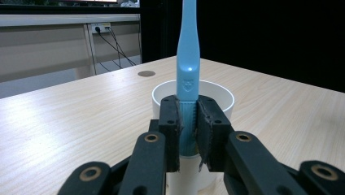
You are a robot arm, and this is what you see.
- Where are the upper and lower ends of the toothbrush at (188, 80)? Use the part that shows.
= (188, 0) and (188, 155)
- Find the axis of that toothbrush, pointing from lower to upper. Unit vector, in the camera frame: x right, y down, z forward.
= (-0.01, -0.99, -0.16)
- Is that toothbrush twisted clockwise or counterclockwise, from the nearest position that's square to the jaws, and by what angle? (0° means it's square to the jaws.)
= 1° counterclockwise.
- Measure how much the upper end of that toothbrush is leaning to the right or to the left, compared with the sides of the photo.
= 0°.
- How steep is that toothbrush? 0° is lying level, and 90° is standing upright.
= 72°.
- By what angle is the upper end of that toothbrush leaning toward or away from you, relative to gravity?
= 18° away from me.
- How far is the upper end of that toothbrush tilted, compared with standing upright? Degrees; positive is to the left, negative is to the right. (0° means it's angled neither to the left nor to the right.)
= 4
